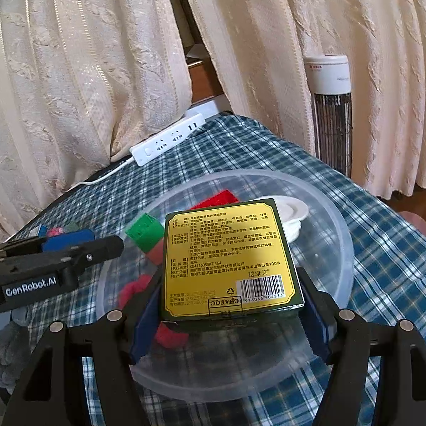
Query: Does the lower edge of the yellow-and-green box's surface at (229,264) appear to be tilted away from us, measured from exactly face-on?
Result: no
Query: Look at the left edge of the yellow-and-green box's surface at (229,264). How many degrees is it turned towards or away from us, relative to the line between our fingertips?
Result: away from us by 5°
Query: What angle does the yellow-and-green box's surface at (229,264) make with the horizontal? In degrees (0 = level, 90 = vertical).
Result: 14°
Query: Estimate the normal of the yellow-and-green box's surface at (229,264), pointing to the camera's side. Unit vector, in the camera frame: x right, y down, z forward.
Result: (-0.16, -0.63, -0.76)
